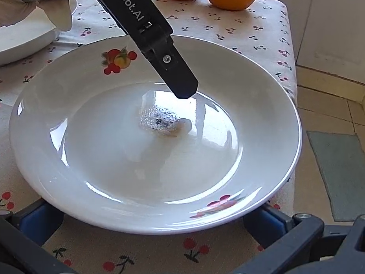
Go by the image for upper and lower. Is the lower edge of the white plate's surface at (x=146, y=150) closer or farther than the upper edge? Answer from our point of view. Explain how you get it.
Normal (right, down, forward): [0.07, -0.68, -0.73]
Result: Closer.
